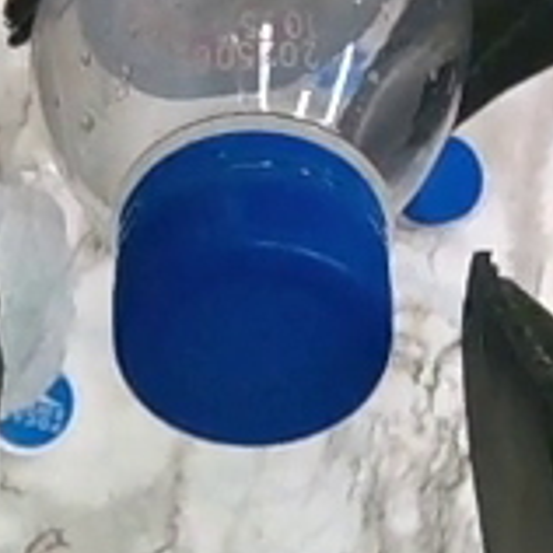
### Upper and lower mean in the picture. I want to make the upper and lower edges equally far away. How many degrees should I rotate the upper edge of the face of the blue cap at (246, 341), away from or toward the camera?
Turn it 39° away from the camera.

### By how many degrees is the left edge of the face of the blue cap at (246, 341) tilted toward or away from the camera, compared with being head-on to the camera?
2° toward.

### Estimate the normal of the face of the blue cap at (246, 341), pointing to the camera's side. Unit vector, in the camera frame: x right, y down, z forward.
(0.05, 0.60, -0.80)

